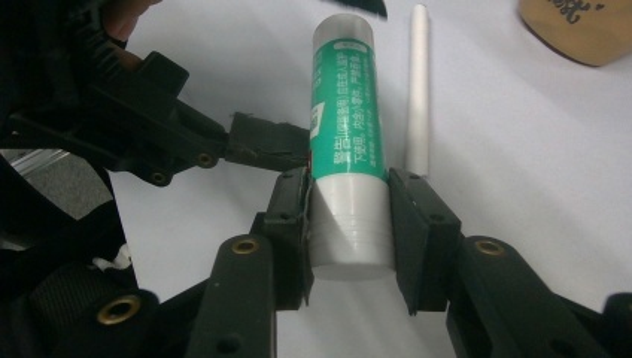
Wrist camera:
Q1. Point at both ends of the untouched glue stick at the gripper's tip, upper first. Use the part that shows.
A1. column 341, row 14 and column 351, row 279

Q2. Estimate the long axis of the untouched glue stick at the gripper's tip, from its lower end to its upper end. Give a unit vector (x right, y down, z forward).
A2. (0.01, -0.90, 0.44)

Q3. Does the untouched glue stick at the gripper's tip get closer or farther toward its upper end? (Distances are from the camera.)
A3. Farther.

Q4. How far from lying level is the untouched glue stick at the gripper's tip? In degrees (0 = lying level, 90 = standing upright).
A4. 1°.

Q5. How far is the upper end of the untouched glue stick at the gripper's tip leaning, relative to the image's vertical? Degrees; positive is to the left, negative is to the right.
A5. 2

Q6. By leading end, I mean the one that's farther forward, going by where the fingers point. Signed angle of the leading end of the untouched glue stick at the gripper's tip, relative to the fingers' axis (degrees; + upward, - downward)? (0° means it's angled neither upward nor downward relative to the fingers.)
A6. 46

